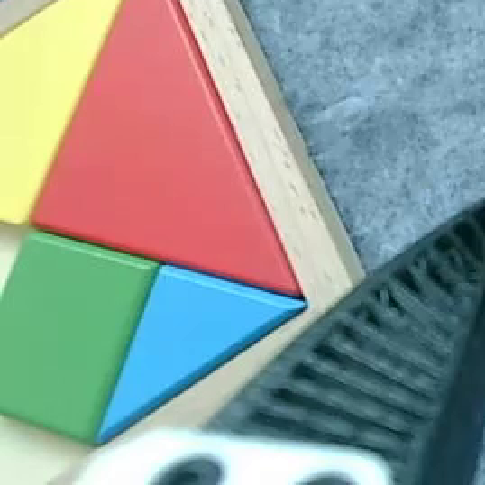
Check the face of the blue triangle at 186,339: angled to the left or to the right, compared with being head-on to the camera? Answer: to the left
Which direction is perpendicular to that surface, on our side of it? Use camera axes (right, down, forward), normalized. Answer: (-0.57, -0.14, -0.81)
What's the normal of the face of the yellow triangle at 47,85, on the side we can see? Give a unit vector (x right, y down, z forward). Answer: (-0.59, -0.16, -0.79)
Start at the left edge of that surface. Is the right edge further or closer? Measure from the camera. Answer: closer
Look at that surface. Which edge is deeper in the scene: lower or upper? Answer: the upper edge
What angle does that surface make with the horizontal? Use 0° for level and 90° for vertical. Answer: 1°
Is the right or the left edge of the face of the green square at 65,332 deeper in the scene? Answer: the left edge
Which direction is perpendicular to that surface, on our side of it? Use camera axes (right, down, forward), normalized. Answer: (-0.57, -0.14, -0.81)
